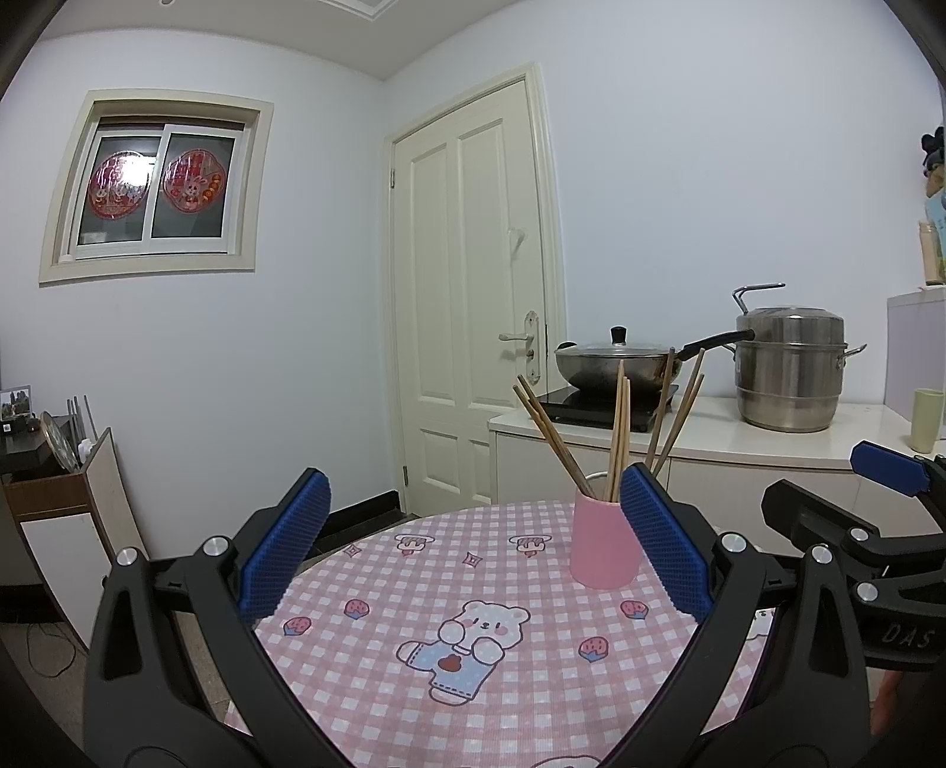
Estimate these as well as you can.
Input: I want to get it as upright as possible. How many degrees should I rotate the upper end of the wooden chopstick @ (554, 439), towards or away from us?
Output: turn it 9° away from us
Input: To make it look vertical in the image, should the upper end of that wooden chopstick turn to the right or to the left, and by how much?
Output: turn it 32° to the right
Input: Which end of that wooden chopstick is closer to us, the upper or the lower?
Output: the upper end
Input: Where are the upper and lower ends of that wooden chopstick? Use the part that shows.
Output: (515, 378) and (592, 499)
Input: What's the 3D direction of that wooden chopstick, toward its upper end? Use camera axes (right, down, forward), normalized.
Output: (-0.55, -0.82, -0.13)
